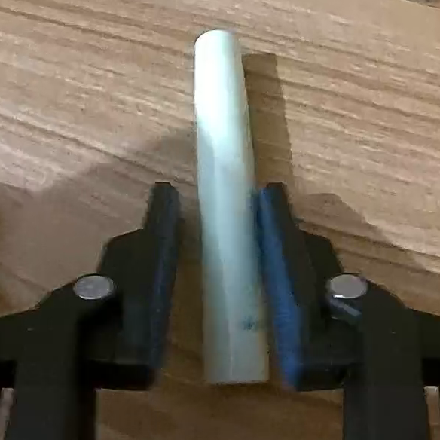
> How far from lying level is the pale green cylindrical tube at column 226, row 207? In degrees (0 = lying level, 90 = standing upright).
1 degree
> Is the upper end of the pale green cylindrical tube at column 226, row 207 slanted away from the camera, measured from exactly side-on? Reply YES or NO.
YES
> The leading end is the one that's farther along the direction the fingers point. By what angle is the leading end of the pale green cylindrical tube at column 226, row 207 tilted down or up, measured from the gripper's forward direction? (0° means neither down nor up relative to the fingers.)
up by 39 degrees
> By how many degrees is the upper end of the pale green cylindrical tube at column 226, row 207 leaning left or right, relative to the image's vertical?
left by 3 degrees
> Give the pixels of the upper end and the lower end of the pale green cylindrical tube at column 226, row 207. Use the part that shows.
column 216, row 30 and column 235, row 383
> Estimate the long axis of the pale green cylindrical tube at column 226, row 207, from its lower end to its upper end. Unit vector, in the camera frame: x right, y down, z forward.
x=-0.04, y=-0.94, z=0.33
